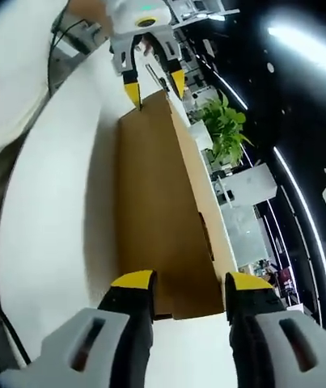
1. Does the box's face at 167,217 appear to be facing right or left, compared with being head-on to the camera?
left
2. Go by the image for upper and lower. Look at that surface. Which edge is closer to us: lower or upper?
lower
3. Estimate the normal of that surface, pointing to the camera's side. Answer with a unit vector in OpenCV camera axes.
[-0.53, -0.36, -0.77]
